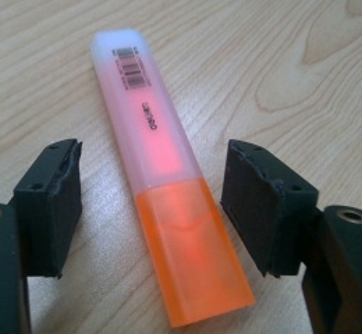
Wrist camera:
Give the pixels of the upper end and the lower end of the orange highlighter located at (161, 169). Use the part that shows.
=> (108, 28) and (216, 316)
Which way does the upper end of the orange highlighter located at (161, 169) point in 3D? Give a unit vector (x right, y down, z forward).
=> x=-0.35, y=-0.85, z=0.41
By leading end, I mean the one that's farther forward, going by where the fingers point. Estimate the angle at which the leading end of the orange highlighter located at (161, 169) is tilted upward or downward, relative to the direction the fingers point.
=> 44 deg upward
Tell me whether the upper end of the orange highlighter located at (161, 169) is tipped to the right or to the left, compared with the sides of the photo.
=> to the left
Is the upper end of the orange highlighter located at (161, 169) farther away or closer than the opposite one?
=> farther away
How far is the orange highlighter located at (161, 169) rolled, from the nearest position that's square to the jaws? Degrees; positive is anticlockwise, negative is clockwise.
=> 23
